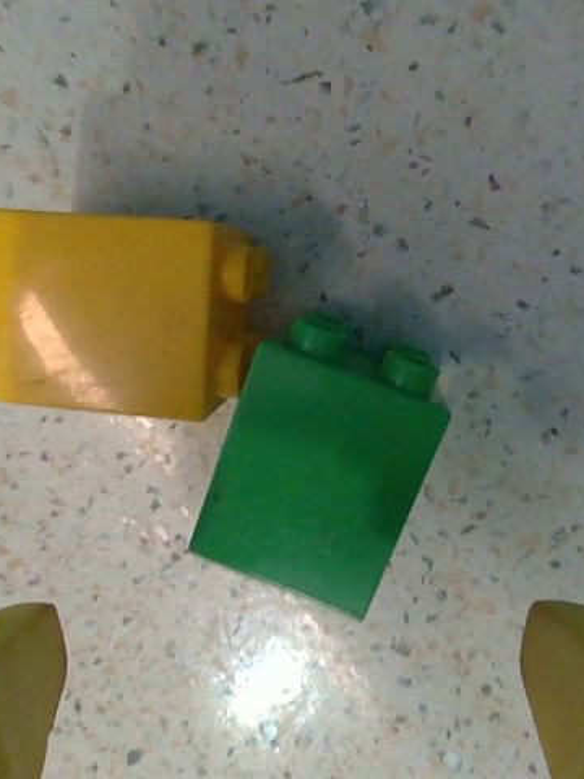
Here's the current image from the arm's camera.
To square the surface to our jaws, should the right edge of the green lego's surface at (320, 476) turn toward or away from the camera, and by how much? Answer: turn it away from the camera by 8 degrees
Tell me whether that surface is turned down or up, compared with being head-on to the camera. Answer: down
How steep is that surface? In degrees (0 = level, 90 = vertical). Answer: 1 degree
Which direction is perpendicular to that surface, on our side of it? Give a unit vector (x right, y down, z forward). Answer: (-0.13, 0.18, -0.97)
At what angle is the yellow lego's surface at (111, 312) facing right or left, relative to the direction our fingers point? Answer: left by 8 degrees
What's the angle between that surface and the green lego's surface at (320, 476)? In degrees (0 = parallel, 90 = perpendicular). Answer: 1 degree
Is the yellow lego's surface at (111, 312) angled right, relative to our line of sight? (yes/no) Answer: no
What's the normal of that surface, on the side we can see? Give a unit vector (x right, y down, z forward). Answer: (-0.12, 0.20, -0.97)
